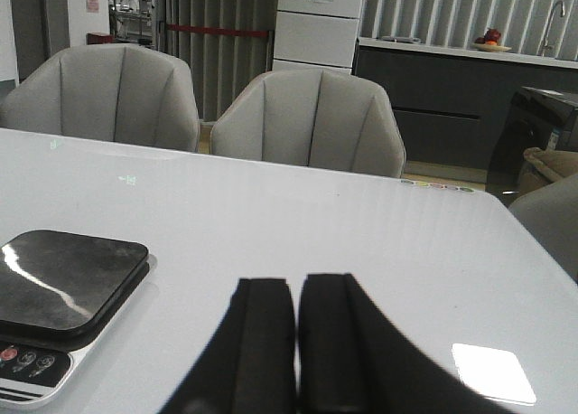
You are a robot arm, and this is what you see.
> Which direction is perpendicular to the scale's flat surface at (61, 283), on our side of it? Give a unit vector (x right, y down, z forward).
(0.10, -0.91, -0.40)
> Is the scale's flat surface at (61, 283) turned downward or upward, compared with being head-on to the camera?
up
